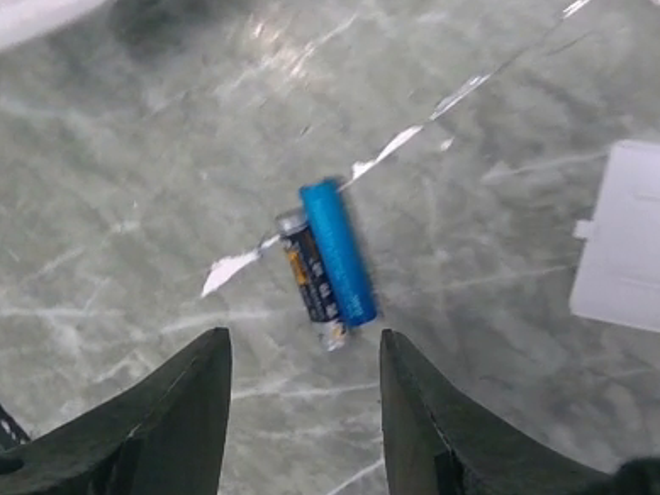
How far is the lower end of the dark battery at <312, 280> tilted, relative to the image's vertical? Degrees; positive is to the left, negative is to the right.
-20
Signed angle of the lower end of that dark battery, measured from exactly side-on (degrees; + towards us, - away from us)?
-12
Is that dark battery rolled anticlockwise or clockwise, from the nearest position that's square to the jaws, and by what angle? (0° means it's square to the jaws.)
24 degrees anticlockwise
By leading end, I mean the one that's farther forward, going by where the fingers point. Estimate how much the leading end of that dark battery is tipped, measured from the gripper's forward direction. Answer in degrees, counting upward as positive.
52
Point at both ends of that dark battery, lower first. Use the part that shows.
<337, 348> and <287, 212>
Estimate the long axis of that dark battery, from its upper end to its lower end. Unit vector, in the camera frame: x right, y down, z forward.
[0.33, 0.93, 0.17]
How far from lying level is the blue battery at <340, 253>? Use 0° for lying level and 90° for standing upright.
3 degrees
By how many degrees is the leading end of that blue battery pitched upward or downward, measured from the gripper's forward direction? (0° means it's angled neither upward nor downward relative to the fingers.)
53 degrees up
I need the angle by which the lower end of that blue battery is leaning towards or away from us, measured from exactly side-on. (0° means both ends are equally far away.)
12 degrees away
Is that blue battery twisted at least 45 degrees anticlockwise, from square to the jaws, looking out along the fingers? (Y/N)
N
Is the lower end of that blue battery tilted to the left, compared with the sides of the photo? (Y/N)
N
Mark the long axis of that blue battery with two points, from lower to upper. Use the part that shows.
<364, 323> and <316, 182>
